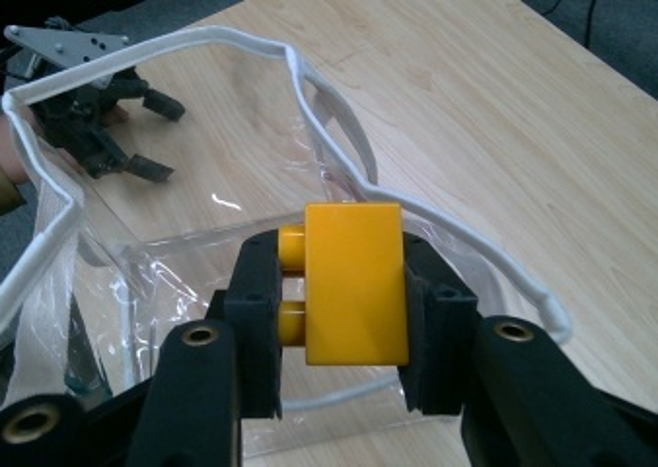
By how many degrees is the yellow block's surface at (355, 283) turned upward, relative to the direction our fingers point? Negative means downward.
31
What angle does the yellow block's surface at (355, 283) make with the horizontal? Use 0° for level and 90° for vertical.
13°.
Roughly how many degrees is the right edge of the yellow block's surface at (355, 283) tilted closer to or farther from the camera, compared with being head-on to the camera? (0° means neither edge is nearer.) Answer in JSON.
{"direction": "farther", "degrees": 4}
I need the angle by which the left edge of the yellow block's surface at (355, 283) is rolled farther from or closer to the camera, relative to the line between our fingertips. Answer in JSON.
{"direction": "farther", "degrees": 4}
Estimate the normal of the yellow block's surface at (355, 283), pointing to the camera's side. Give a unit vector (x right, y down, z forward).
(0.00, -0.22, -0.98)
